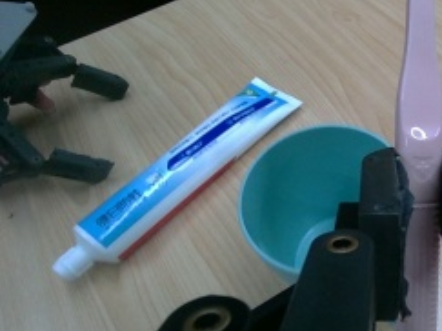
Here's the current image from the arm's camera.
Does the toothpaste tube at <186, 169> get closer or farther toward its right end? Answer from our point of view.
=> farther
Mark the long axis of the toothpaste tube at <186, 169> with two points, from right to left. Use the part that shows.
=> <285, 84> and <61, 275>
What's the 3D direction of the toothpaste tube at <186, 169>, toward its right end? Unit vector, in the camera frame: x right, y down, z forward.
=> [0.69, -0.66, 0.30]
